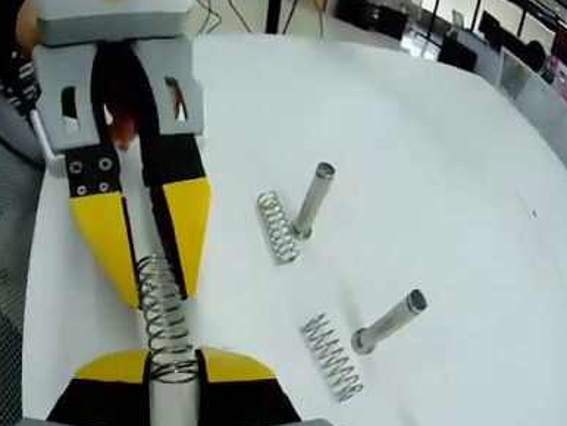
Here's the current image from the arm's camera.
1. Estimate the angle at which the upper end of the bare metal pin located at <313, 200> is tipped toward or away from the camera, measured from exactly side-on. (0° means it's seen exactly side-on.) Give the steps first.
Ends: upper <328, 163>; lower <297, 237>
Axis, lower to upper (right, down, forward): x=0.23, y=-0.63, z=-0.74
Result: Toward by 45°.
